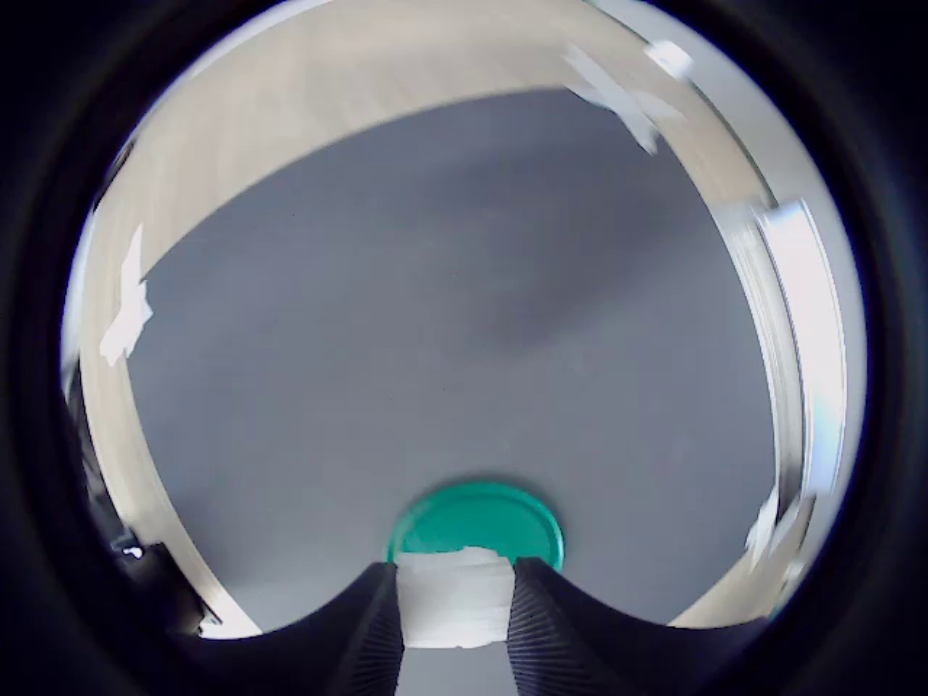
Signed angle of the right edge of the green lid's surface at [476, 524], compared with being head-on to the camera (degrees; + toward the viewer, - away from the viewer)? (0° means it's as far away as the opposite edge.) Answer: -7
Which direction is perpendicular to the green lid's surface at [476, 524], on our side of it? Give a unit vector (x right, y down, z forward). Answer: (0.08, -0.07, -0.99)
